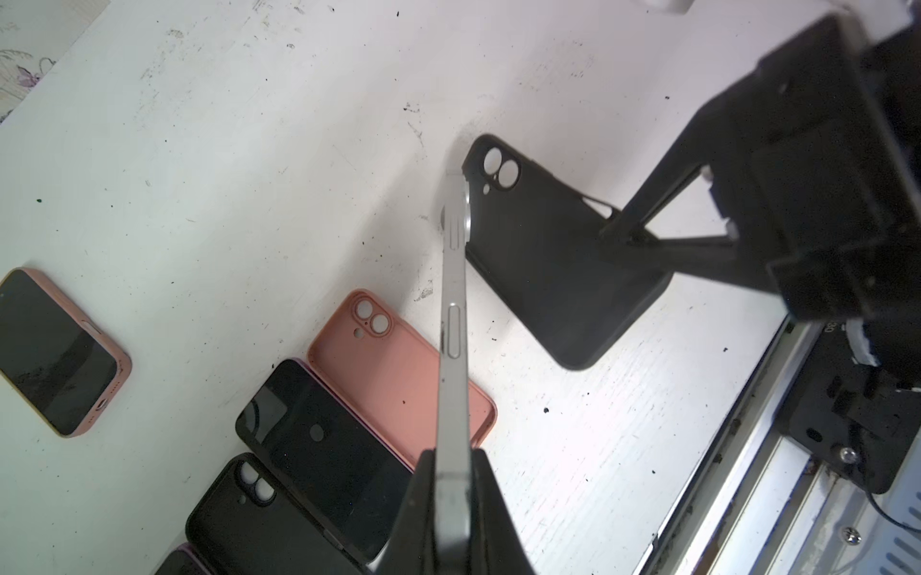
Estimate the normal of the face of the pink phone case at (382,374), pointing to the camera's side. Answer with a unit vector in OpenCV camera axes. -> (-0.07, -0.16, -0.99)
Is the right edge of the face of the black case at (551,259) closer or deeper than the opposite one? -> Closer.
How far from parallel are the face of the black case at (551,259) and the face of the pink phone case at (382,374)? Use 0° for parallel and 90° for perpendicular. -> 26°.
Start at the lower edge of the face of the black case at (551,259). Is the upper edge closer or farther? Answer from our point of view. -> Farther.
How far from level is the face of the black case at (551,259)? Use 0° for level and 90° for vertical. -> 26°.
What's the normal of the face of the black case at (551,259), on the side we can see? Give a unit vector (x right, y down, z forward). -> (-0.49, -0.10, -0.87)
